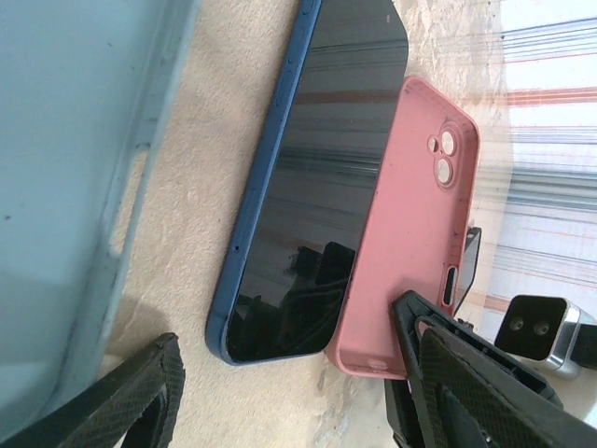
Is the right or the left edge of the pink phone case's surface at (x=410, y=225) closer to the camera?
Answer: left
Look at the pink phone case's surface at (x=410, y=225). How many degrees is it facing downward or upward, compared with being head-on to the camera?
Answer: down by 5°
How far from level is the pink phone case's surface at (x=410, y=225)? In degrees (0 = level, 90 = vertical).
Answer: 19°
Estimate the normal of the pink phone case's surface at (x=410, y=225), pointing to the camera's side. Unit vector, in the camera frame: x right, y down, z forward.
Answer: [0.61, 0.05, -0.79]
